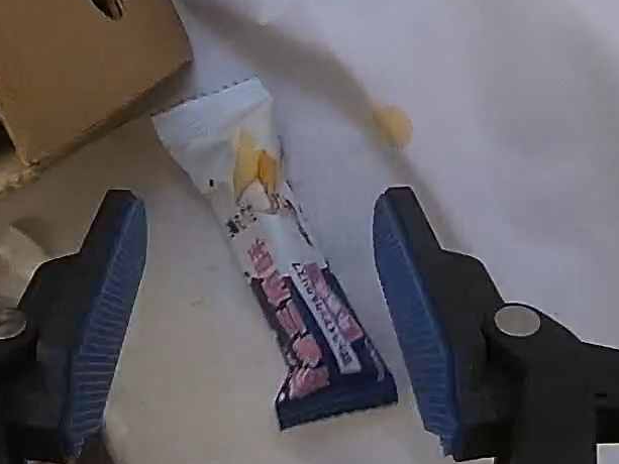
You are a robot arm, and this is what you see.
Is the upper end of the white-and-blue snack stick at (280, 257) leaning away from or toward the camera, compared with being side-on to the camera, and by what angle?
1° away from the camera
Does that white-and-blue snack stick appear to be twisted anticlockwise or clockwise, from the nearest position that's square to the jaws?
Anticlockwise
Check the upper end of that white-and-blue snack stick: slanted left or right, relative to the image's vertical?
Left
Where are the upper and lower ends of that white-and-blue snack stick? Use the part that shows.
(205, 93) and (359, 418)
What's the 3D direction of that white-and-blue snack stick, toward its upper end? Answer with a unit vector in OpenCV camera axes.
(-0.43, -0.90, 0.03)
